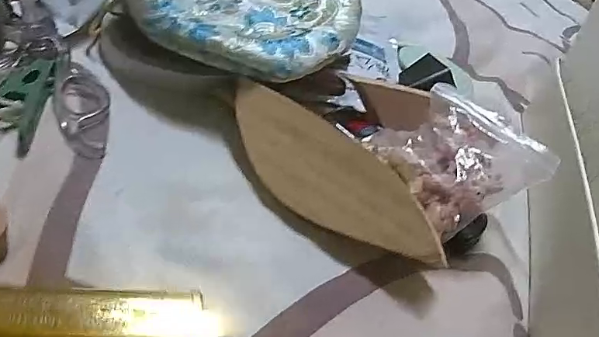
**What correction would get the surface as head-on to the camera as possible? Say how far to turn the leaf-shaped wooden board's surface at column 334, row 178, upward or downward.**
Turn it down by 9°

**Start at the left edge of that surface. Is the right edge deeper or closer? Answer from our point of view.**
Closer

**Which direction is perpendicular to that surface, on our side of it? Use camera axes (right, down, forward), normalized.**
(-0.37, -0.17, -0.91)

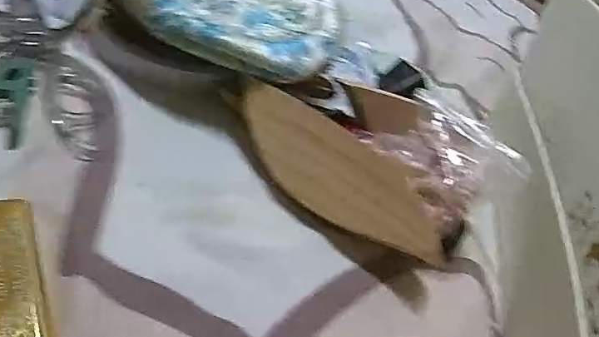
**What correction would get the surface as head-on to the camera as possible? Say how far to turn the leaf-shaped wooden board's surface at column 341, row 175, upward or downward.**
Turn it down by 11°

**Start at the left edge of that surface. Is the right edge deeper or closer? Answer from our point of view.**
Closer

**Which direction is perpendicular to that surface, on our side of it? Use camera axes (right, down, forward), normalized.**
(-0.24, -0.21, -0.95)

